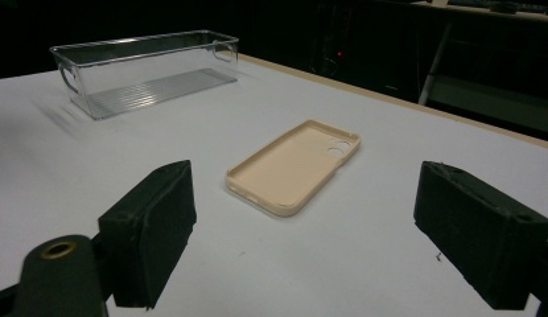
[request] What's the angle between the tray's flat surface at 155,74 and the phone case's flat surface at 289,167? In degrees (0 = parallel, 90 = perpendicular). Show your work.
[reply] Normal (right, down, forward): x=0.75, y=0.44, z=-0.49
Other normal: x=0.05, y=-0.83, z=-0.55
Result: 87 deg
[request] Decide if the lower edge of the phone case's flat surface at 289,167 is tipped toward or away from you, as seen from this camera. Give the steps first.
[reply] Normal (right, down, forward): x=0.05, y=-0.83, z=-0.55
Result: toward
